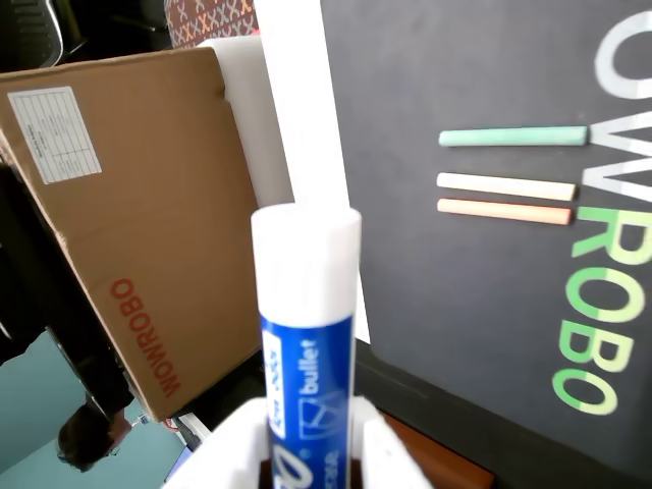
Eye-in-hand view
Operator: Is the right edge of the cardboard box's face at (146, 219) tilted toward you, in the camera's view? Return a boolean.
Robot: false
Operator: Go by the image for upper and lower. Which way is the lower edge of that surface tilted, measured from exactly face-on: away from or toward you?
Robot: away
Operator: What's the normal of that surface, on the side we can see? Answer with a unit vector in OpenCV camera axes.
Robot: (0.75, 0.19, -0.63)
